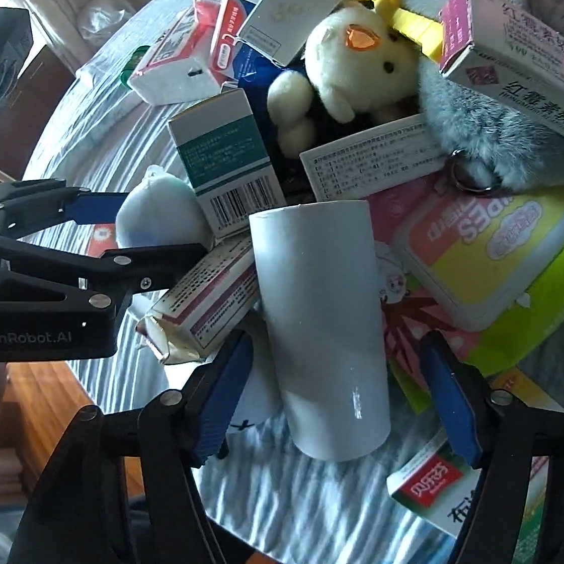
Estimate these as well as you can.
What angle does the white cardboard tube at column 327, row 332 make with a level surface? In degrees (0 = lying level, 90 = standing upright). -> 24 deg.
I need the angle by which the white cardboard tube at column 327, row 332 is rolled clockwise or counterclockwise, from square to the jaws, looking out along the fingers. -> Counterclockwise by 7 deg.
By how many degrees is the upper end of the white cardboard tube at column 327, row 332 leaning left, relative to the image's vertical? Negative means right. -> 8
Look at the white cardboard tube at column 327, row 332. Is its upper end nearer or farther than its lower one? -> Nearer.
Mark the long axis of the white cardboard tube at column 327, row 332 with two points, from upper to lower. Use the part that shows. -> column 310, row 203 and column 346, row 460
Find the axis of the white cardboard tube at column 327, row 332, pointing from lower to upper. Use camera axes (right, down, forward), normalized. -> [-0.15, -0.97, -0.18]
